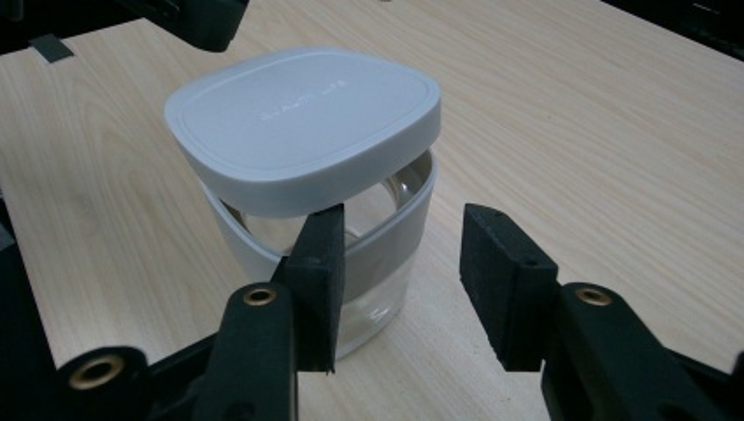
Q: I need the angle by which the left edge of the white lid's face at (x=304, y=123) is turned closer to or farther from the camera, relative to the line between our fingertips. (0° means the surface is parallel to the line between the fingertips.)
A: farther by 1 degree
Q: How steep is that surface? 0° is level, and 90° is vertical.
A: 4 degrees
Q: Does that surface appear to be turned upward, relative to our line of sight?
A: yep
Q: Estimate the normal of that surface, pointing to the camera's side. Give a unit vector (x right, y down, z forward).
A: (0.00, -0.64, -0.77)
